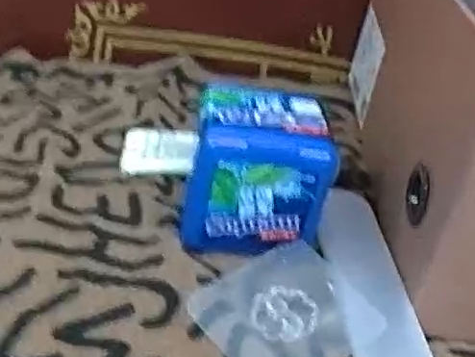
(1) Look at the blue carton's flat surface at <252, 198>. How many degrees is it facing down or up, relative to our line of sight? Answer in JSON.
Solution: {"direction": "down", "degrees": 28}
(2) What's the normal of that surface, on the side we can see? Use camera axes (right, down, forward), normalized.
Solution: (0.04, 0.44, -0.90)
